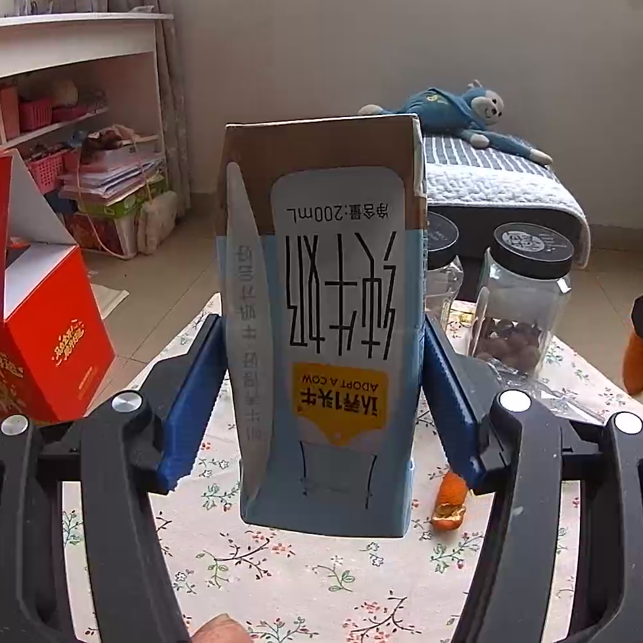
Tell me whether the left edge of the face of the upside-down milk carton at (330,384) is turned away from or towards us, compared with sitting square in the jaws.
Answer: Away.
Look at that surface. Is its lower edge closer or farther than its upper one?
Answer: Farther.
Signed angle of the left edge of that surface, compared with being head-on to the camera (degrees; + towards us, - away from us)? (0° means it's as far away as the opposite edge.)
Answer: -13
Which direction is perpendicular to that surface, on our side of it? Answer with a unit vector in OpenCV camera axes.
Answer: (-0.23, 0.18, -0.96)
